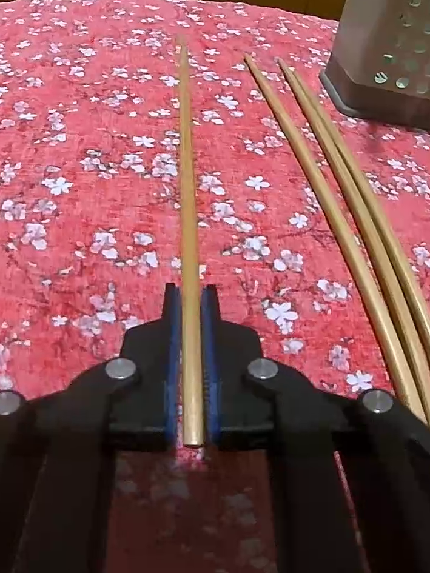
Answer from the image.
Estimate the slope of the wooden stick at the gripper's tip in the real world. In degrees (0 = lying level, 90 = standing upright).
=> 5 degrees
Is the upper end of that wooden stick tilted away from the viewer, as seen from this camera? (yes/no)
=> yes
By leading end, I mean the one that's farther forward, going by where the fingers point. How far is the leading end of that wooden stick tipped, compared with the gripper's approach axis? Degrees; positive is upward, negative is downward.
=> 30
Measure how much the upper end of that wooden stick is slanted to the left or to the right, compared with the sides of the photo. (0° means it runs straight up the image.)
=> left by 2 degrees
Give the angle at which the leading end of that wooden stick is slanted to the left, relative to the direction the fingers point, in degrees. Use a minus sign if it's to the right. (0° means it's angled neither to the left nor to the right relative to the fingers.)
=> 1
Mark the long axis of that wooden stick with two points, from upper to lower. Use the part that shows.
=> (183,42) and (195,447)
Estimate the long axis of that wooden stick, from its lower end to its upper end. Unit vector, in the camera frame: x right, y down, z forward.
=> (-0.07, -0.84, 0.53)
